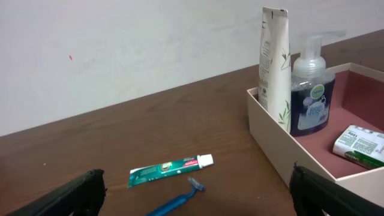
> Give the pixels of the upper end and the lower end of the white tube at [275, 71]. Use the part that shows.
[274, 5] and [276, 131]
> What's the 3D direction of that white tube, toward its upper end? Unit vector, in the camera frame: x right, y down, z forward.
[-0.19, -0.89, -0.42]
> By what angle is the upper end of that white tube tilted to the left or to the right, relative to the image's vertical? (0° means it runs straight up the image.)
1 degree left
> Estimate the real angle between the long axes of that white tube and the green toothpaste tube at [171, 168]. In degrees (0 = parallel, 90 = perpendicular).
87 degrees
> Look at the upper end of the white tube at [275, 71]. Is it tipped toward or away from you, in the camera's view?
toward
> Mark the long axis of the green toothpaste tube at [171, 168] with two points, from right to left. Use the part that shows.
[212, 158] and [127, 179]
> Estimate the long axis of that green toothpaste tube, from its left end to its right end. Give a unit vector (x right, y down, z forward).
[0.97, -0.26, -0.04]
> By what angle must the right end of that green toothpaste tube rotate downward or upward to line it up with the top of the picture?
turn it 14 degrees down
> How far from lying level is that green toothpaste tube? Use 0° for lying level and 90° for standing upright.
2 degrees
